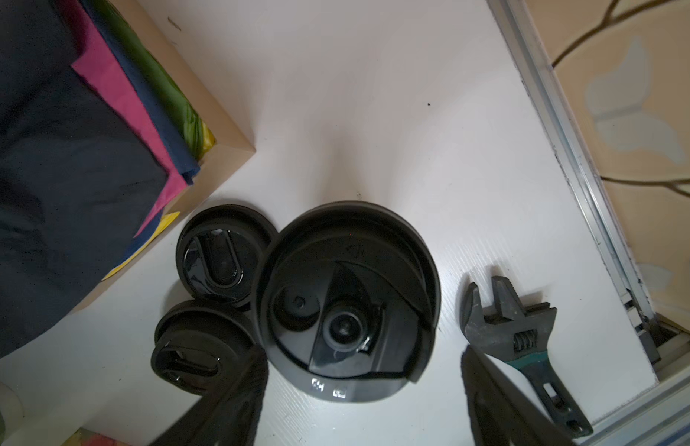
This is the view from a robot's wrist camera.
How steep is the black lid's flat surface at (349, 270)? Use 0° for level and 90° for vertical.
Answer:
4 deg
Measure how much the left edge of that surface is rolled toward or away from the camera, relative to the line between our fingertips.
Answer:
2 deg away
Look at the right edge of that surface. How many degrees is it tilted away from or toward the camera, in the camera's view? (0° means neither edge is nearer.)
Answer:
5 deg toward
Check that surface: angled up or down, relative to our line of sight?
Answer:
Down
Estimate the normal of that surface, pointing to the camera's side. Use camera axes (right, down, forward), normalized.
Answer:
(-0.11, 0.16, -0.98)
